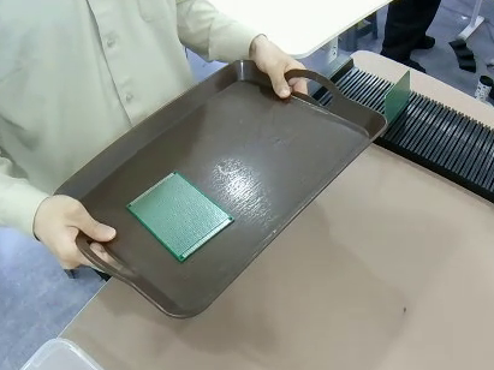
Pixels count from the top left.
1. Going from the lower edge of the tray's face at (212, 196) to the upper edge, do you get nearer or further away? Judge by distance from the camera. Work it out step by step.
Normal (right, down, forward): (-0.13, -0.66, -0.74)
Result: Further away
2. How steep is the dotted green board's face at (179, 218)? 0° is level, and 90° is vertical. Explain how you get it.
Normal (right, down, forward): (-0.11, -0.66, -0.74)
Up: (-0.09, -0.64, -0.76)
Result: 2°
